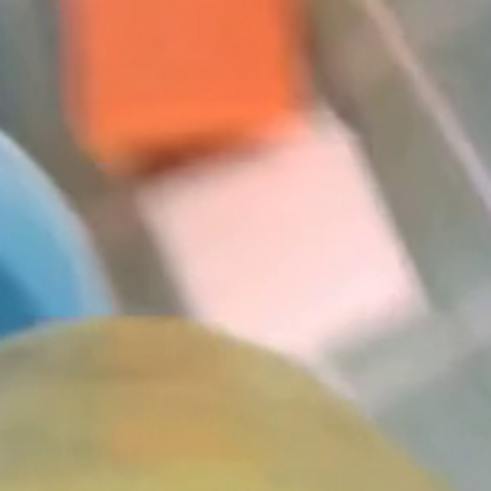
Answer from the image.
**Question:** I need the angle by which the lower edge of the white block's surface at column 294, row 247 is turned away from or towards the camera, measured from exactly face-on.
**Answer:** towards by 4°

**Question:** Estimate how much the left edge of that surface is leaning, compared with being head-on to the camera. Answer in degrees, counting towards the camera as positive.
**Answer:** 7

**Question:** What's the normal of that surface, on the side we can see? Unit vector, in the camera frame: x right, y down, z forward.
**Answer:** (0.09, -0.07, -0.99)

